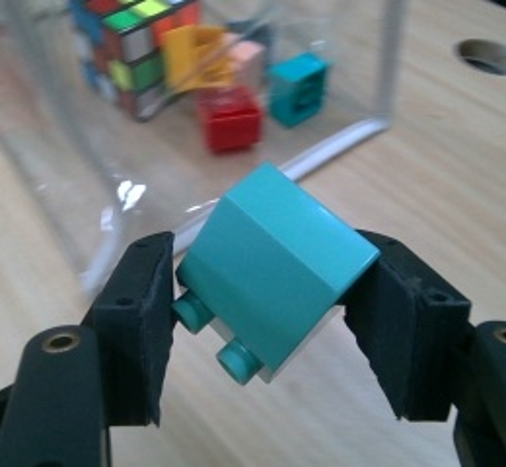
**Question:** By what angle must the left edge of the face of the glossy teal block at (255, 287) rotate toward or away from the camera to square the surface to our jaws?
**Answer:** Turn it toward the camera by 29°

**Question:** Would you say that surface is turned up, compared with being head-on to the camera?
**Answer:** No

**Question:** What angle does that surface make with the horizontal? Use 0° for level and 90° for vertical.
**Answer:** 54°

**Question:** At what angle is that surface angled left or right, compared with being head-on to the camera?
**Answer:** Left by 25°

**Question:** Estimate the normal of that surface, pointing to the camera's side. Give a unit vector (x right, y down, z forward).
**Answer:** [-0.42, 0.14, -0.90]

